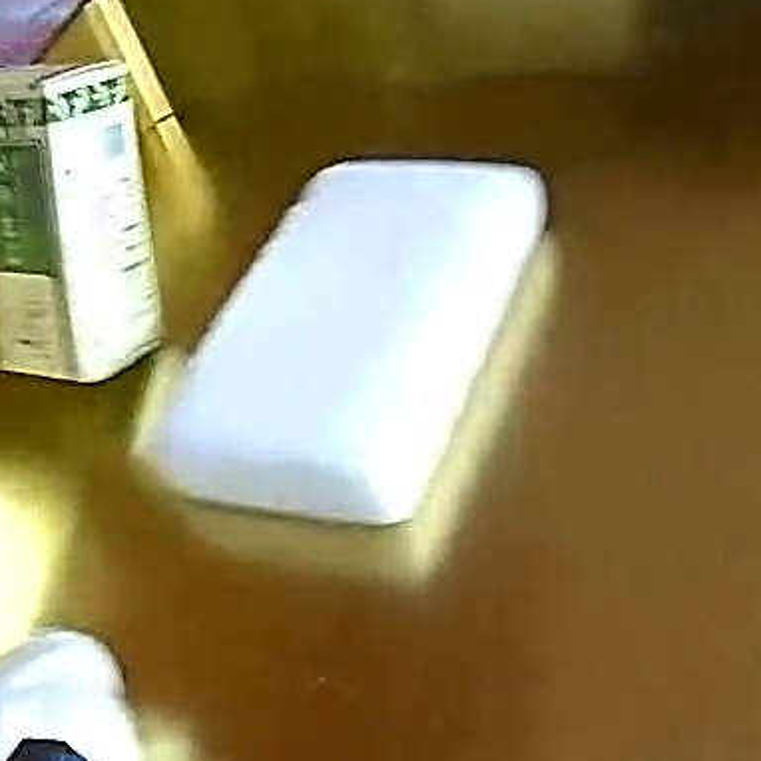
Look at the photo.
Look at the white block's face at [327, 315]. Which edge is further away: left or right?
The left edge.

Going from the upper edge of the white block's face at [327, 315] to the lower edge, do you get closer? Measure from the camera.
Yes.

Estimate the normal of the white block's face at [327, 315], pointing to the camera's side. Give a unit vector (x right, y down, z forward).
[-0.27, -0.66, -0.71]

